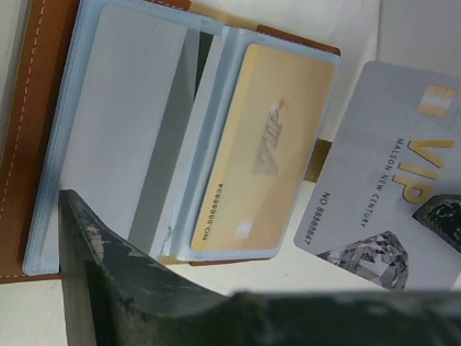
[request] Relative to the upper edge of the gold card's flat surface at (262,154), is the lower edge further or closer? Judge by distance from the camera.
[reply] Further.
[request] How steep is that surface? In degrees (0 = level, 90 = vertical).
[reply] 0 degrees.
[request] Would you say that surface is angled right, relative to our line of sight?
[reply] Yep.
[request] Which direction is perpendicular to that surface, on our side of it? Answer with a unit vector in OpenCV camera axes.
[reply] (0.75, 0.30, -0.60)
